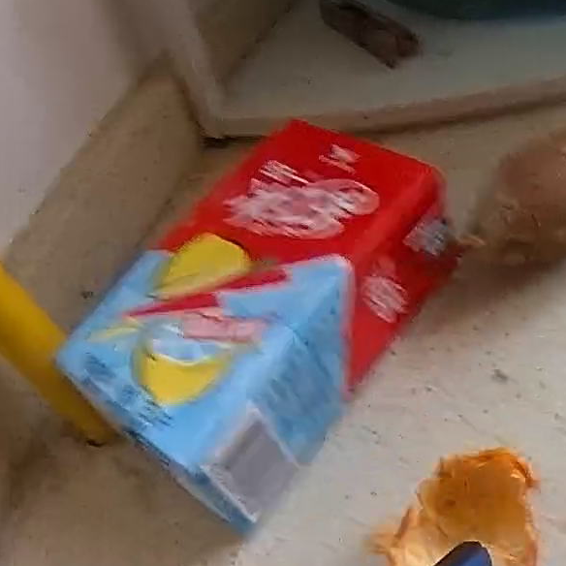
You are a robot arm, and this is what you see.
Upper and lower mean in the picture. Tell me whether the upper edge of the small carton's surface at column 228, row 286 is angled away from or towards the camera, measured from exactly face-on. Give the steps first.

Normal (right, down, forward): [-0.29, -0.65, -0.70]
Result: away from the camera

